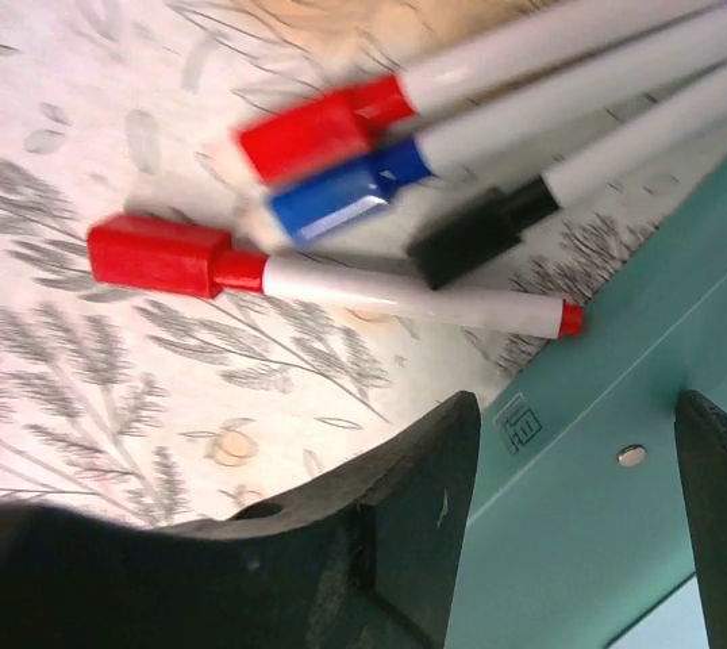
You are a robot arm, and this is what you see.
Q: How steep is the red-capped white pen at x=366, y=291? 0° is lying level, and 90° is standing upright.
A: 2 deg
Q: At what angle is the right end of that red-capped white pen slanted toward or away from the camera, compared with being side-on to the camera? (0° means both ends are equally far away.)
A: 10 deg toward the camera
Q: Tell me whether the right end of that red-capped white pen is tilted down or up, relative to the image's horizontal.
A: Down
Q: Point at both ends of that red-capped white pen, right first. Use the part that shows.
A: x=582, y=326 and x=86, y=246
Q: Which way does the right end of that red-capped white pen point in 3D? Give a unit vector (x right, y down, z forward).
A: [0.98, 0.15, -0.15]
